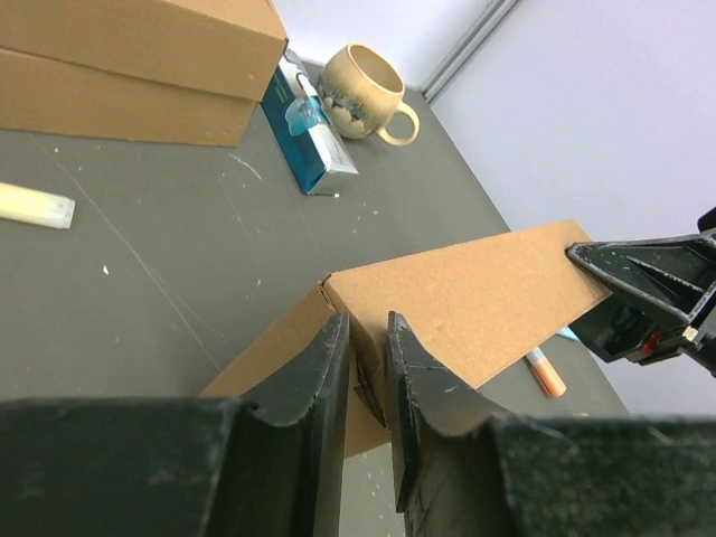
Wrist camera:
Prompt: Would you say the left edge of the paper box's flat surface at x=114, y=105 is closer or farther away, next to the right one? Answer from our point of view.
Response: Closer

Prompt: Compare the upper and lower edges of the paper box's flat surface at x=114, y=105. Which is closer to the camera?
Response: Upper

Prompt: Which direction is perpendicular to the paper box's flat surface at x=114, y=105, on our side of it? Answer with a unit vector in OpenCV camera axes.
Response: x=0.46, y=0.81, z=-0.35

